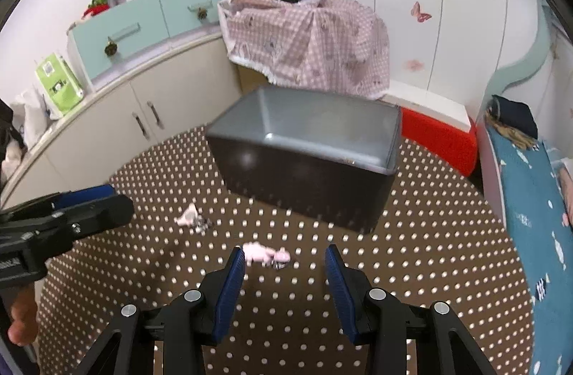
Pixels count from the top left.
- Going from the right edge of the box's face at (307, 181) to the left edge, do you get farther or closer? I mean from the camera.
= farther
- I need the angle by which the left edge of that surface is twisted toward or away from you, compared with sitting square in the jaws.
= away by 25°
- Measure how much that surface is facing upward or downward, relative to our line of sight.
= down by 47°
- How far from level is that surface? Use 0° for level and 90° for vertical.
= 90°
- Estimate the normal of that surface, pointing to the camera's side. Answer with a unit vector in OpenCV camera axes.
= (-0.42, 0.70, -0.58)
